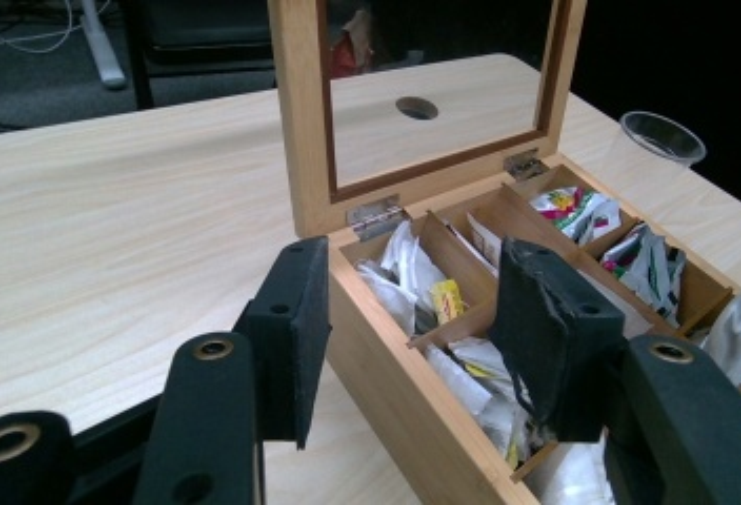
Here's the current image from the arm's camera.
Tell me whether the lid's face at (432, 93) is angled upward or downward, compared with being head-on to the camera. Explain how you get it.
Normal (right, down, forward): [0.60, 0.40, -0.69]
Result: Down
